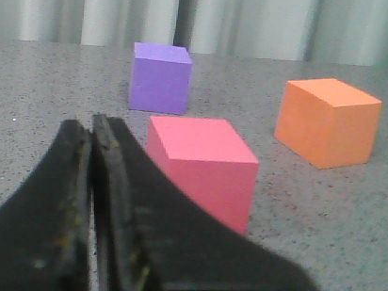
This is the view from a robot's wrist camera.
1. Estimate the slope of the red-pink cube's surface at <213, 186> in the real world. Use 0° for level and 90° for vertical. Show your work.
Normal (right, down, forward): x=0.25, y=0.51, z=-0.82
Up: x=0.17, y=-0.87, z=-0.46
Result: 89 degrees.
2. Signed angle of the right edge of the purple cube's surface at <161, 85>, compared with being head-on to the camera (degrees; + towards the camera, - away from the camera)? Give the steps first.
Normal (right, down, forward): x=0.15, y=0.48, z=-0.87
Result: -6
